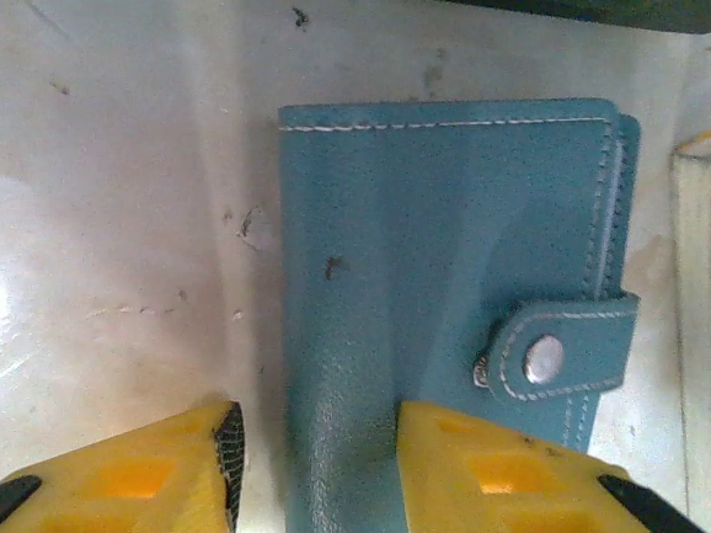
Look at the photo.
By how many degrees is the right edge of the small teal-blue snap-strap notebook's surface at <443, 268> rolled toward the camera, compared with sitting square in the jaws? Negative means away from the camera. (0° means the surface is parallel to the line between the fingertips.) -14
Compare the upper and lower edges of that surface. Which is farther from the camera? The lower edge.
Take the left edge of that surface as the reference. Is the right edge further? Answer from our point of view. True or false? True.
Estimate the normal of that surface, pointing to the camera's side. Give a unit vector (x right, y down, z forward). x=0.31, y=0.29, z=-0.91
